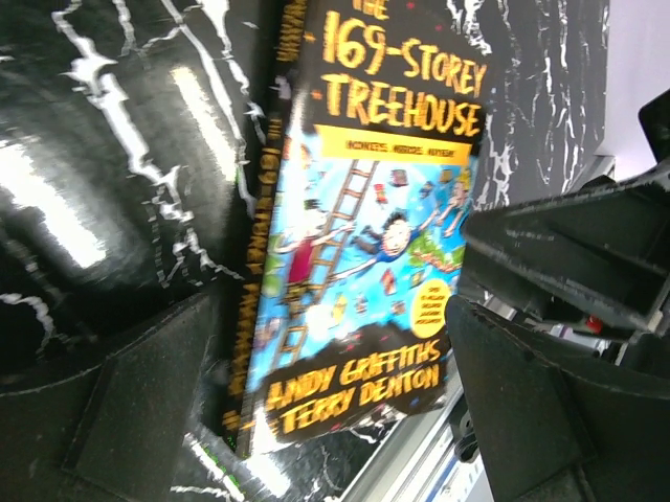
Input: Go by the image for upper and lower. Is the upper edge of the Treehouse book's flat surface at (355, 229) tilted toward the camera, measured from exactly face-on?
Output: yes
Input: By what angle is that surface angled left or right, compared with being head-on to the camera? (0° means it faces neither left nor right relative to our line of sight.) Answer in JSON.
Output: {"direction": "right", "degrees": 42}
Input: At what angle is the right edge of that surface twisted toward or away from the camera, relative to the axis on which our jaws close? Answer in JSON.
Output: {"direction": "away", "degrees": 39}
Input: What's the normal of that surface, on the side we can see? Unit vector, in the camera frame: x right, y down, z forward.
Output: (0.62, 0.18, -0.76)
